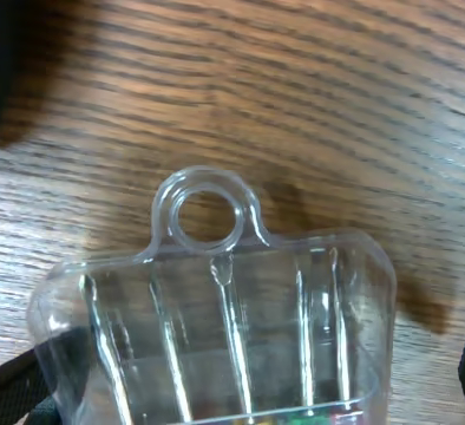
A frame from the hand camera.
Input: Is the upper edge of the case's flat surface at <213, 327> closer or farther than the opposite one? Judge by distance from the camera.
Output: closer
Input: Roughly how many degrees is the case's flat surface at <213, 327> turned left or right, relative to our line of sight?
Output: left by 4°
